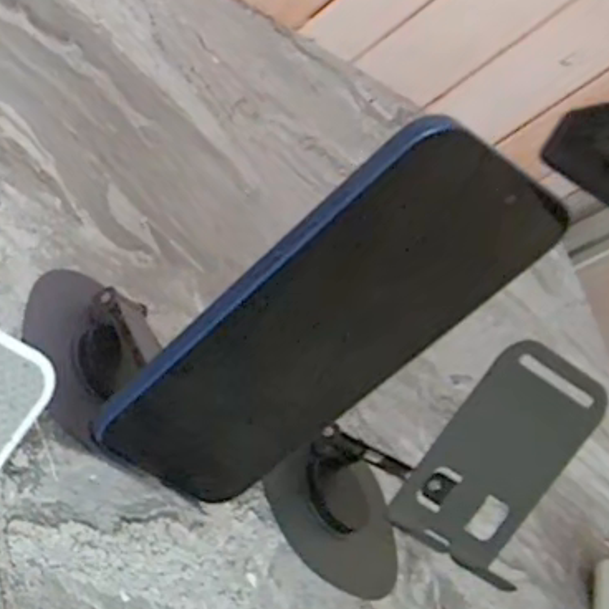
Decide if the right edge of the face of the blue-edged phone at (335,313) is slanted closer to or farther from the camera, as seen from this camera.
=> farther from the camera
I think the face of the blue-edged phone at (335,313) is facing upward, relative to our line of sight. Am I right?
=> no
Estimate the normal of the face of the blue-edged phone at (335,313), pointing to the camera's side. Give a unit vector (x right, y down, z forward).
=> (0.39, 0.62, -0.68)
